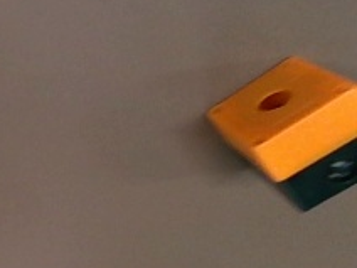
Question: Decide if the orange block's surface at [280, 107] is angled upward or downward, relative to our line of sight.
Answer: up

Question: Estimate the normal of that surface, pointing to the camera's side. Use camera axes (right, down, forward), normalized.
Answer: [-0.50, -0.71, -0.50]

